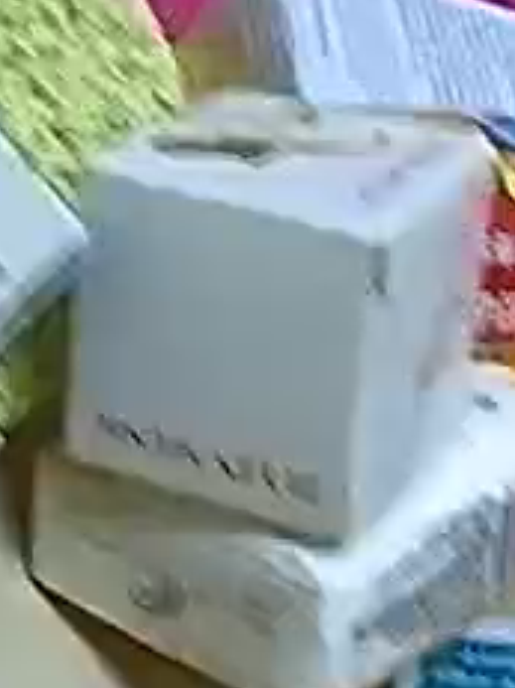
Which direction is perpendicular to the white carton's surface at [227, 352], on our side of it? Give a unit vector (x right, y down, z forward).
[-0.45, 0.32, -0.84]

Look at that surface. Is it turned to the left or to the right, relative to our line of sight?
To the left

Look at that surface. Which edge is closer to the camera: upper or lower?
The upper edge

